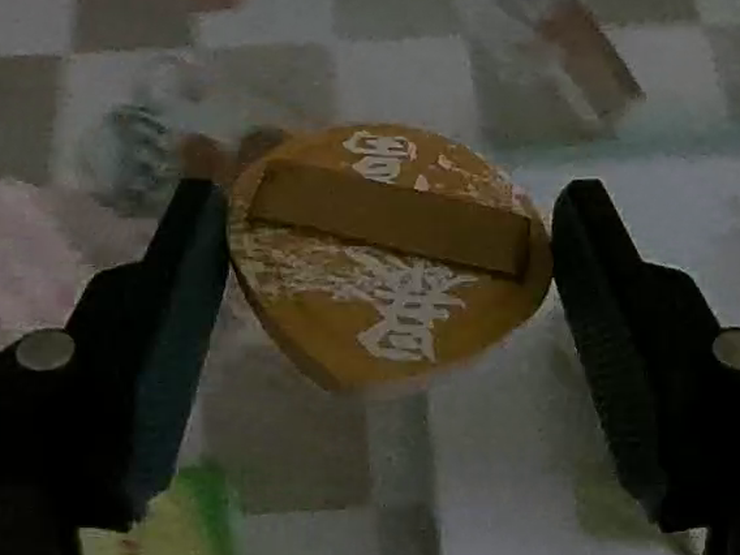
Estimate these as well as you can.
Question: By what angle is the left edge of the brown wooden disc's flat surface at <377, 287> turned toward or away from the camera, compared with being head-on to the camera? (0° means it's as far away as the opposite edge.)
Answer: toward by 2 deg

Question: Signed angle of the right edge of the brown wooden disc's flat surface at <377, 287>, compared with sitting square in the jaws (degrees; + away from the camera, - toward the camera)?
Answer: 1

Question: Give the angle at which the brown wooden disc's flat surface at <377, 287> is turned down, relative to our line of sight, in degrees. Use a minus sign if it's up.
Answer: -25

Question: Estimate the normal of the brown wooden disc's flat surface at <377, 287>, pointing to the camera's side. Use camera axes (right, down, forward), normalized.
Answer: x=0.02, y=-0.43, z=-0.90

